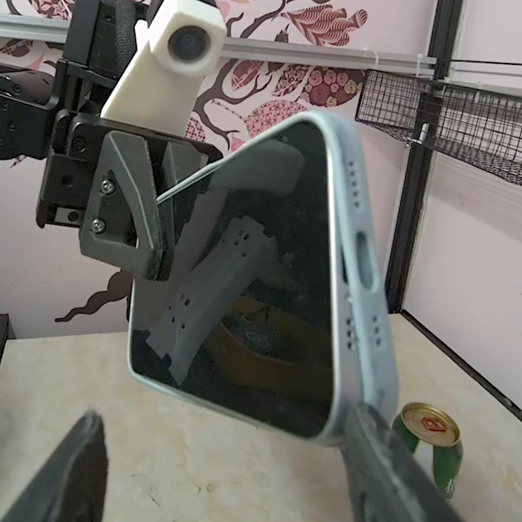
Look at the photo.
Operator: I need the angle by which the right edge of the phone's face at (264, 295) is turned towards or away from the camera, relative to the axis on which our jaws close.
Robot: 63 degrees towards the camera
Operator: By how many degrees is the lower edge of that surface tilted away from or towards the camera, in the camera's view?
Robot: 1 degree towards the camera
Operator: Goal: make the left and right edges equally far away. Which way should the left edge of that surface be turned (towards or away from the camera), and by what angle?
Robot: Turn it 58 degrees towards the camera
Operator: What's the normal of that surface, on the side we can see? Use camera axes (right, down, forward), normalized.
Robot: (-0.85, -0.05, -0.52)
